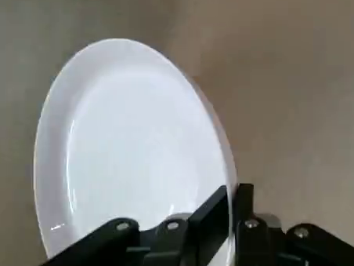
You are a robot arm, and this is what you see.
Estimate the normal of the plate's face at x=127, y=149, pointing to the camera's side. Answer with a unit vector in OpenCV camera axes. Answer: [-0.58, 0.23, -0.78]
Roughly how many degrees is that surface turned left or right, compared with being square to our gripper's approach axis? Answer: Left by 22°
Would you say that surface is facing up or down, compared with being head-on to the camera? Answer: Down
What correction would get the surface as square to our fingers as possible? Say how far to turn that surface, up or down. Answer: 0°
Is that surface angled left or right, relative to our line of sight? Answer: Left
